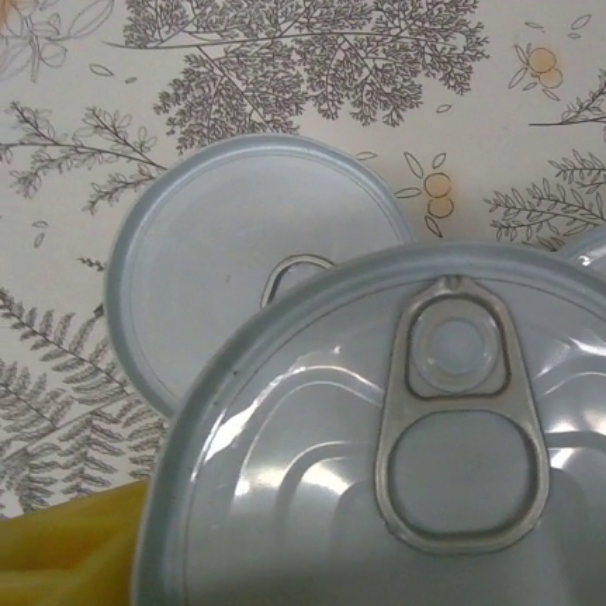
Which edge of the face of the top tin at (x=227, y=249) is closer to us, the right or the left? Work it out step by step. Normal (right, down, forward): x=-0.22, y=-0.05, z=-0.97
Result: Right.
